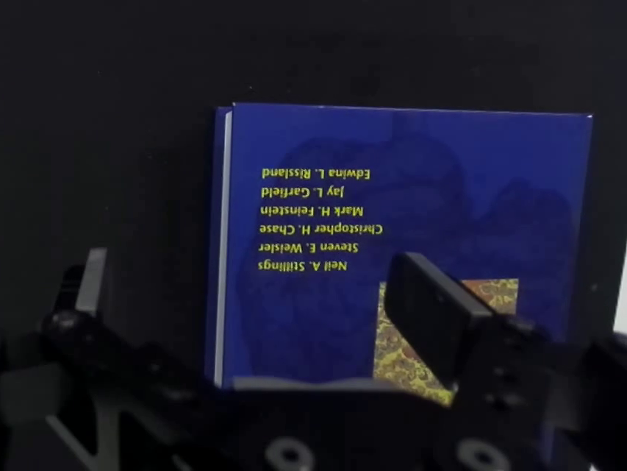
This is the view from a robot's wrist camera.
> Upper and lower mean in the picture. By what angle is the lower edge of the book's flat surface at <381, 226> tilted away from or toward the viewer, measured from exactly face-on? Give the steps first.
Normal (right, down, forward): x=0.43, y=0.16, z=-0.89
Result: 10° away from the viewer.
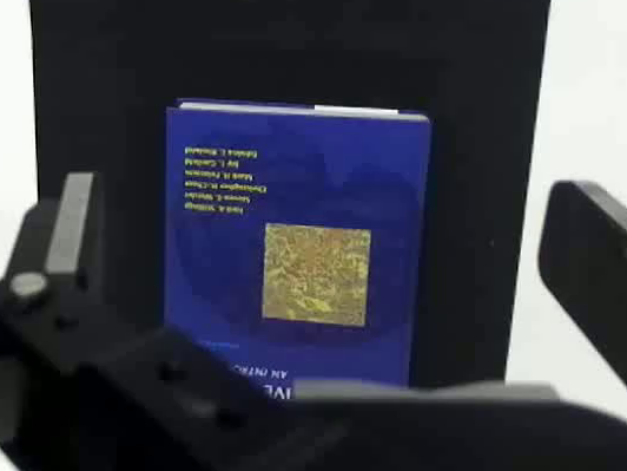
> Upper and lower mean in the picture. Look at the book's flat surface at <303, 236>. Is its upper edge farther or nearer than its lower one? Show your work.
Normal (right, down, forward): x=-0.01, y=0.36, z=-0.93
Result: Nearer.
